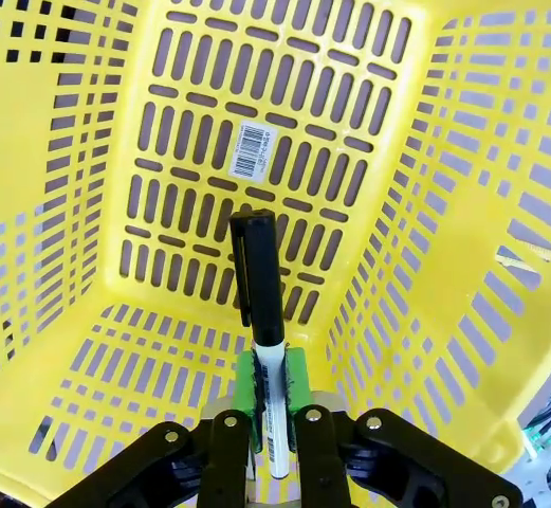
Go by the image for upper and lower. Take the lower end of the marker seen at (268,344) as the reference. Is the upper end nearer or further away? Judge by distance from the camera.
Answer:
nearer
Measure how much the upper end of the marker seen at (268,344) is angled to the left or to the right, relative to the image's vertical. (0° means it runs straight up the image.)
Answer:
6 degrees left
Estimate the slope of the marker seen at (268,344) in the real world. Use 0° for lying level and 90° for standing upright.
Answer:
7 degrees
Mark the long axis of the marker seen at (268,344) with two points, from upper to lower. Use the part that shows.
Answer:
(252,210) and (282,478)
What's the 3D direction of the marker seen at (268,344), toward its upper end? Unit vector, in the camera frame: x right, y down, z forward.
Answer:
(-0.10, -0.95, -0.29)
